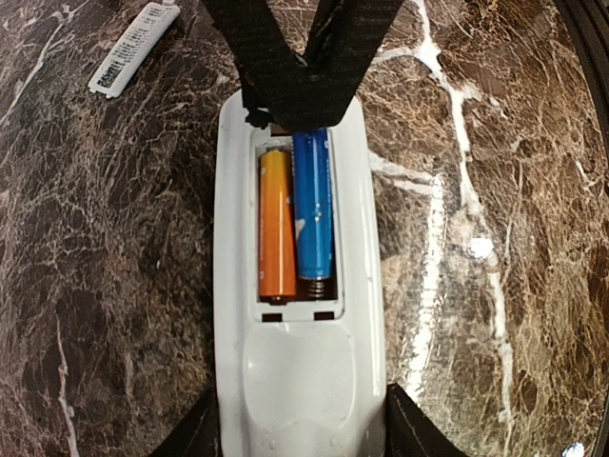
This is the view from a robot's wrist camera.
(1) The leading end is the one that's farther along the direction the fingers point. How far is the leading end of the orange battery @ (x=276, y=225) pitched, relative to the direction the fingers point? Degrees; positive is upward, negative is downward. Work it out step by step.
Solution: Ends: upper (x=275, y=150); lower (x=278, y=299)
Axis, lower to upper (right, down, forward): [-0.04, -0.97, 0.24]
Fingers: [-0.02, -0.40, 0.92]
Result: 52
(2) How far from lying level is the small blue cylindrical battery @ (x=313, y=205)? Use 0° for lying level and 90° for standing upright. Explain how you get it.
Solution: Ends: lower (x=316, y=279); upper (x=309, y=130)
Axis, upper to lower (right, down, forward): [0.04, 0.99, -0.12]
Up: [0.01, -0.24, -0.97]
Result: 7°
